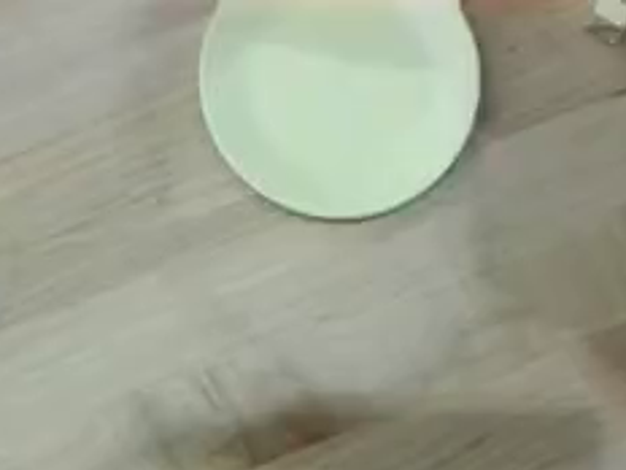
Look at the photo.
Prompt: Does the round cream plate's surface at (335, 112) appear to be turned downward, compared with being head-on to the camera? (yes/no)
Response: No

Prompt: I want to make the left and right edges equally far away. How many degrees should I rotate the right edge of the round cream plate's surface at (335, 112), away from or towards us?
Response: Turn it 1° away from us

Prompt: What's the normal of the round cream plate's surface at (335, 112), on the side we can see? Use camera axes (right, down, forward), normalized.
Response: (-0.04, -0.28, -0.96)

